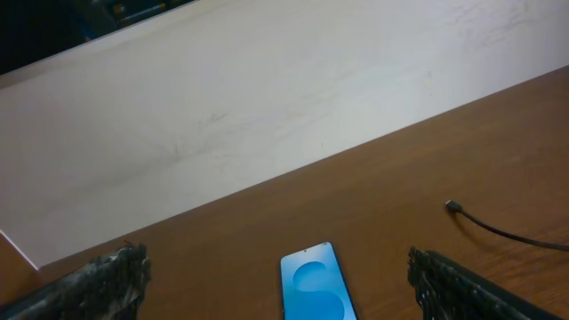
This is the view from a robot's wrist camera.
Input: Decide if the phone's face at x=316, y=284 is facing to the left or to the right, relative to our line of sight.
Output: left
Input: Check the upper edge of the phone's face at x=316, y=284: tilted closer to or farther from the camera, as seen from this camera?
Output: farther
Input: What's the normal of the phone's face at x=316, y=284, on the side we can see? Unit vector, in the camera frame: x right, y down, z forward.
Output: (-0.35, -0.85, -0.40)
